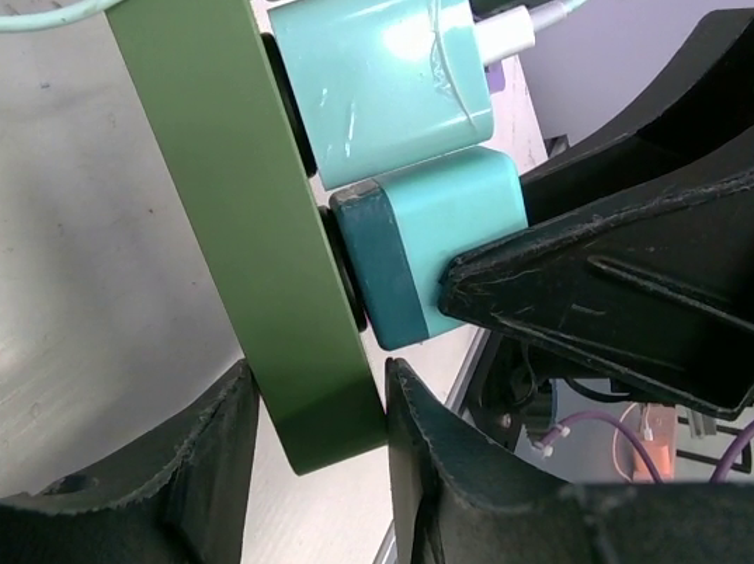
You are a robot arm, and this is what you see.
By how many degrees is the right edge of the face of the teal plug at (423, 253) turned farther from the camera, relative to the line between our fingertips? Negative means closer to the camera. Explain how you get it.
Normal (right, down, forward): x=0.18, y=0.37, z=-0.91
Line between the fingertips: x=1.00, y=0.00, z=0.06
Result: 7

